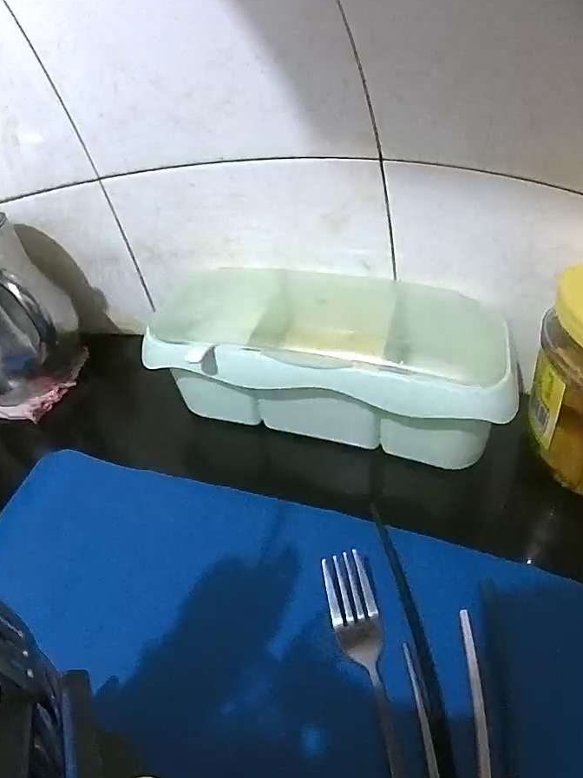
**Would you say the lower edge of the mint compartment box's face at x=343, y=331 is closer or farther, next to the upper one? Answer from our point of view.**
closer

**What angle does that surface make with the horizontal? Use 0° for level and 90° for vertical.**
2°

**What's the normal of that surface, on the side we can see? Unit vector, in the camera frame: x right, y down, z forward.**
x=-0.09, y=-0.75, z=-0.66

